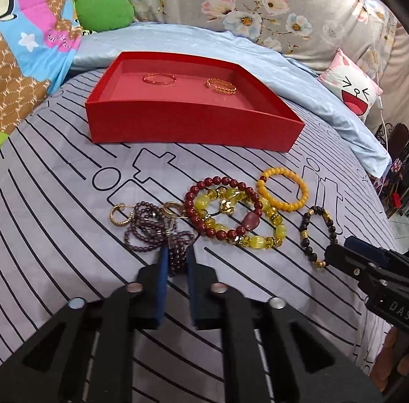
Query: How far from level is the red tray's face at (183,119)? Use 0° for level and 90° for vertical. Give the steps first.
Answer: Normal (right, down, forward): (0.17, 0.85, -0.49)
Up: (0.25, -0.55, -0.80)
Result: 89°
